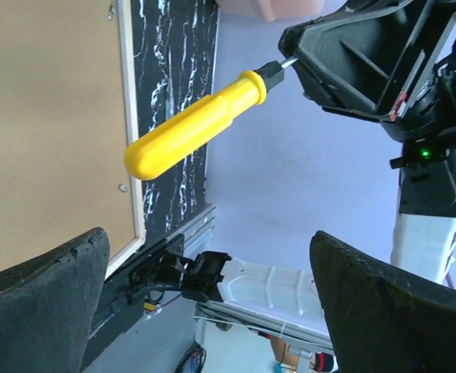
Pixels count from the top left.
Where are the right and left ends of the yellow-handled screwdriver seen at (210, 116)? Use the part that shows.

(296, 57) and (129, 172)

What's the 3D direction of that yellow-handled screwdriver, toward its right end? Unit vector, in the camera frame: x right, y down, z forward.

(0.71, -0.58, 0.40)

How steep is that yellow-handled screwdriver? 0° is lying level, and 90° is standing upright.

27°.

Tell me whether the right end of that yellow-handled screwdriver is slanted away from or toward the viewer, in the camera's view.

Away.

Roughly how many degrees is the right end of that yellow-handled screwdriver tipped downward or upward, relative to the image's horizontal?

Up by 35°.

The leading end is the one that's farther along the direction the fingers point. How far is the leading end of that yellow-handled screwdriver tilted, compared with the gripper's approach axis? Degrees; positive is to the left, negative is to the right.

-47

